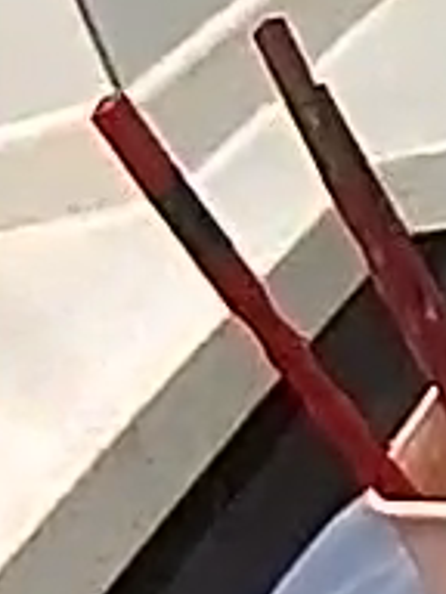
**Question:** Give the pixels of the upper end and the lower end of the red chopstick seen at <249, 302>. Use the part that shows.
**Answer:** <104, 97> and <401, 503>

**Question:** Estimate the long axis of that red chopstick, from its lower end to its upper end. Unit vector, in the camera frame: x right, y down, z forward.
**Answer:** (-0.58, -0.75, -0.32)

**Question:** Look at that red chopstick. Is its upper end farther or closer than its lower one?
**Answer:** Closer.

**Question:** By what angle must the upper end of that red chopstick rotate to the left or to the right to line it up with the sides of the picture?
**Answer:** Turn it 36° to the right.

